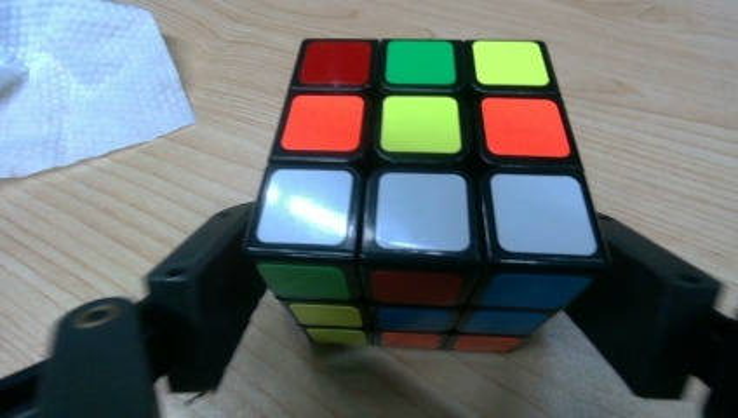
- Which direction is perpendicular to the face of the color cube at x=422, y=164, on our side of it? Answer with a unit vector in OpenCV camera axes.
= x=-0.03, y=-0.50, z=-0.87
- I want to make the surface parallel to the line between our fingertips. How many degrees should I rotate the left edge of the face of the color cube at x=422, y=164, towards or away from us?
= Turn it 2 deg towards us
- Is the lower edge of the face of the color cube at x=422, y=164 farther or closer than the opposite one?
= Closer
